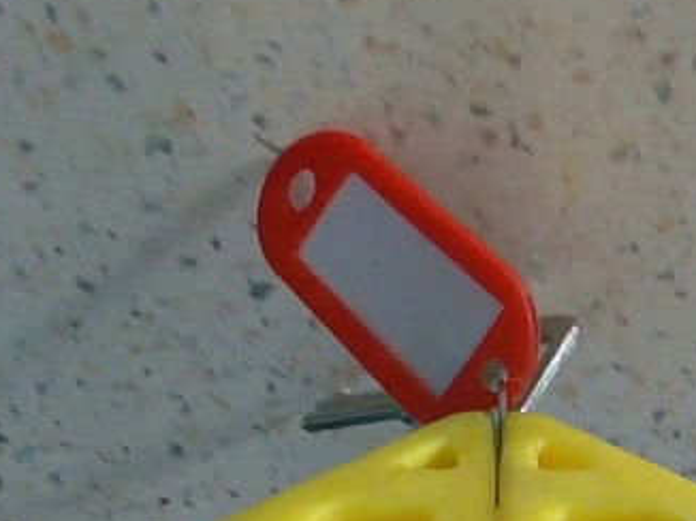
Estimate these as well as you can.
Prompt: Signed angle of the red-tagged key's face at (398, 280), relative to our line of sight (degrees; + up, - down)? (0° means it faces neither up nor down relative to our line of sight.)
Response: -13

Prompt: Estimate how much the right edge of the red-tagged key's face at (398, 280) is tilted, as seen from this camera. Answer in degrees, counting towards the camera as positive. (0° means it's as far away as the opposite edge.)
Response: 22

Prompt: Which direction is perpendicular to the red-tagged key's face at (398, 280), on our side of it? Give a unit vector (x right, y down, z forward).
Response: x=-0.42, y=0.18, z=-0.89

